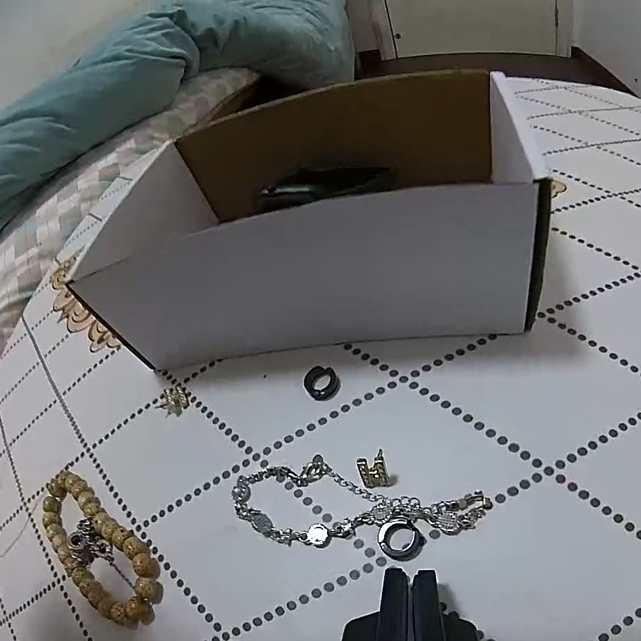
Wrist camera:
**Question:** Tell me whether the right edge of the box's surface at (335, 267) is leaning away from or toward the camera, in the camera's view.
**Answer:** toward

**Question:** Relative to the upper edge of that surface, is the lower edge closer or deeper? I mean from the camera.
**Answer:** deeper

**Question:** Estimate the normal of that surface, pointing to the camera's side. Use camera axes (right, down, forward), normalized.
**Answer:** x=-0.12, y=0.78, z=-0.62

